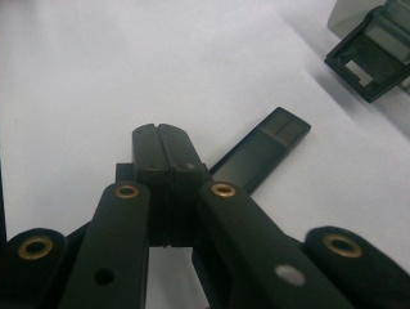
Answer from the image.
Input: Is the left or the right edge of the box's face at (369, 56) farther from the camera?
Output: The left edge.
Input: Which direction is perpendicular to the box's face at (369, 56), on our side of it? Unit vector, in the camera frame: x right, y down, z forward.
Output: (-0.77, 0.16, -0.61)
